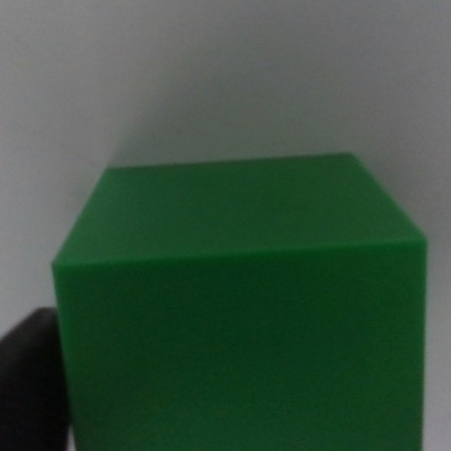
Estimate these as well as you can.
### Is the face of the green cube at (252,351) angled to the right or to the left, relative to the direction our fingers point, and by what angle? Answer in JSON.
{"direction": "right", "degrees": 3}

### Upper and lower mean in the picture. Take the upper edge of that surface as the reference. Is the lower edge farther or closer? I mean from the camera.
Farther

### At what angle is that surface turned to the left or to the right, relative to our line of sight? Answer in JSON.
{"direction": "right", "degrees": 5}

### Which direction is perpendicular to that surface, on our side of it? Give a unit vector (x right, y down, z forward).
[0.04, 0.32, -0.95]

